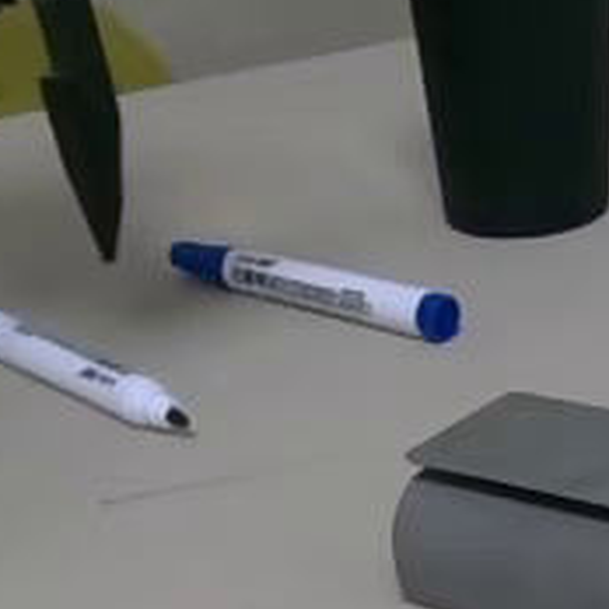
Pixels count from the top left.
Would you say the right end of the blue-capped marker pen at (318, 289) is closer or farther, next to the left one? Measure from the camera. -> Closer
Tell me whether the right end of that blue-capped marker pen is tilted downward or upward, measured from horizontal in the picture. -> Down
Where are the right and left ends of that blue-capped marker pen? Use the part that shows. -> (460, 324) and (169, 253)
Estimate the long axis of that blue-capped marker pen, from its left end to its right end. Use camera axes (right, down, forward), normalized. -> [0.68, 0.15, -0.72]
